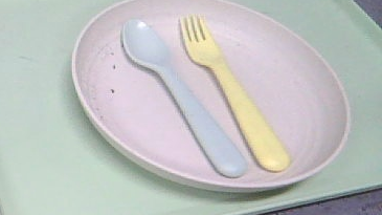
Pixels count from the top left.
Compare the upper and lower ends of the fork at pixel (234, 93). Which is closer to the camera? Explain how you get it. Ends: lower (283, 169); upper (185, 16)
Axis, upper to lower (right, down, forward): x=0.38, y=0.67, z=-0.64
Result: Lower.
